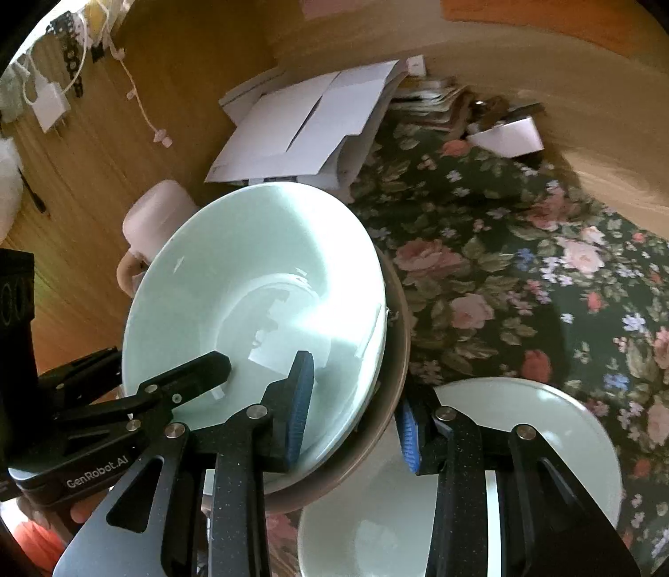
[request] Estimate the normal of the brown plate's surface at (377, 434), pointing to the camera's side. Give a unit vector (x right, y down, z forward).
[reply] (-0.19, -0.49, -0.85)
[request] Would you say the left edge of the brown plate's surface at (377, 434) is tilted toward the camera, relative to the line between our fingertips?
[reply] no
